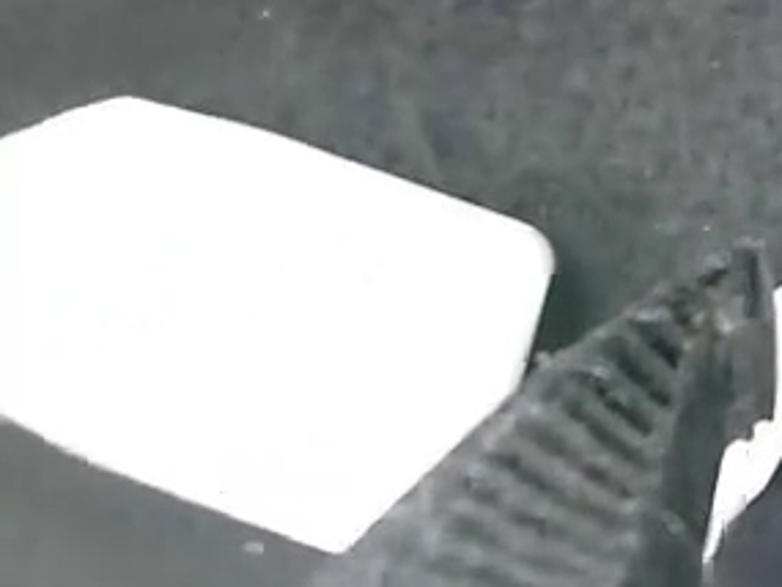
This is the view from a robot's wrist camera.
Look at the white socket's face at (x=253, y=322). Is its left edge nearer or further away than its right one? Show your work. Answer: Normal (right, down, forward): [-0.38, 0.38, -0.84]
Result: Further away
